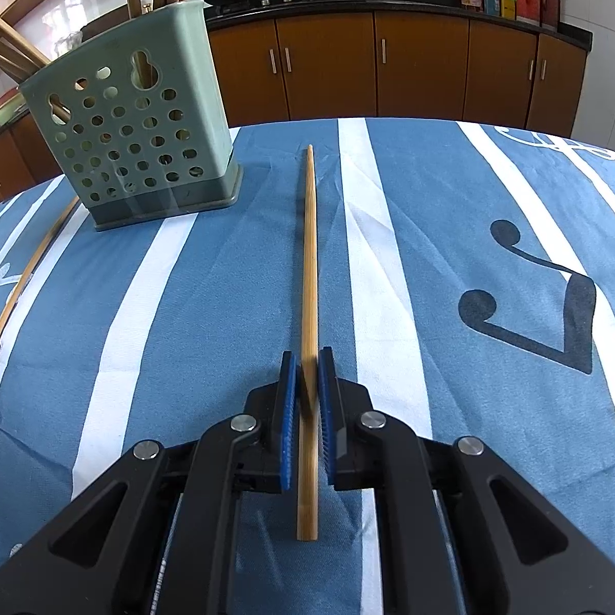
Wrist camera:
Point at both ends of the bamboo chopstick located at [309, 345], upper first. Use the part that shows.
[310, 145] and [307, 541]

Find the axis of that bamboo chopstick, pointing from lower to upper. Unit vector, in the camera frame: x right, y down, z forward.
(0.01, -0.81, 0.59)

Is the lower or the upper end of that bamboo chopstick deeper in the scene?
upper

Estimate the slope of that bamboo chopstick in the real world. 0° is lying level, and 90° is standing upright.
1 deg

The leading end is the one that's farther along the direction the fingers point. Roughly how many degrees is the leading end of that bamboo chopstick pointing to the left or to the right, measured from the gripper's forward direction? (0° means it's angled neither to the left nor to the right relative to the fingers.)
right by 1 deg

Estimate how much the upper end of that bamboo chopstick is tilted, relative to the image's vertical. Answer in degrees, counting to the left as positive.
-1

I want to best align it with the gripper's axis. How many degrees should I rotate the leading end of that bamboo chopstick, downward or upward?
turn it down by 34 deg

